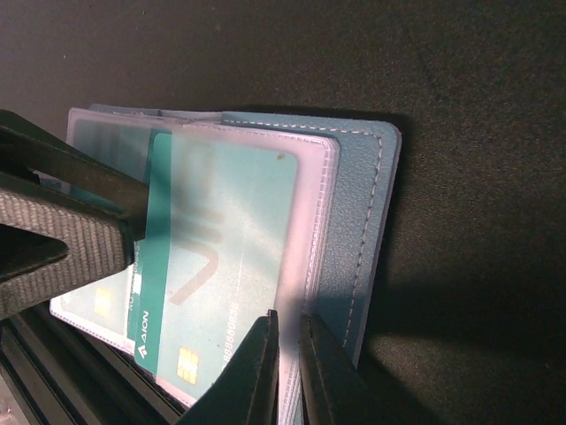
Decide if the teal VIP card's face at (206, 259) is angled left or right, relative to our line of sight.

Left

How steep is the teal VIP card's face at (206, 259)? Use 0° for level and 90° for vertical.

8 deg

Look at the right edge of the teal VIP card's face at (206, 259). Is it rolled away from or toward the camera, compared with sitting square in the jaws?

Toward

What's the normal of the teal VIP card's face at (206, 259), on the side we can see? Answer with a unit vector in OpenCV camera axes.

(-0.48, 0.06, -0.88)

